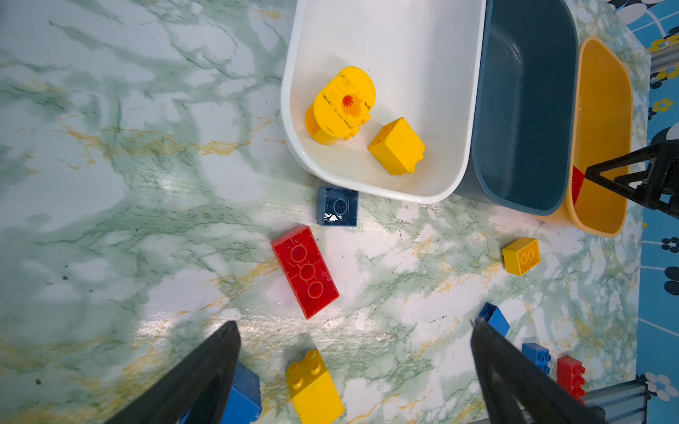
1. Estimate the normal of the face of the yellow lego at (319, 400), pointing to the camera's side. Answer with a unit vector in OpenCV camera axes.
x=0.37, y=0.03, z=-0.93
